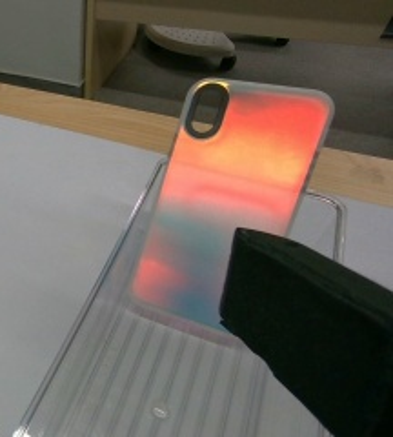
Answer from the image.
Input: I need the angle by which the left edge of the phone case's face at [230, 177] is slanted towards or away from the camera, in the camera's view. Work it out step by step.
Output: Normal (right, down, forward): [0.03, 0.04, -1.00]
Result: 5° towards the camera
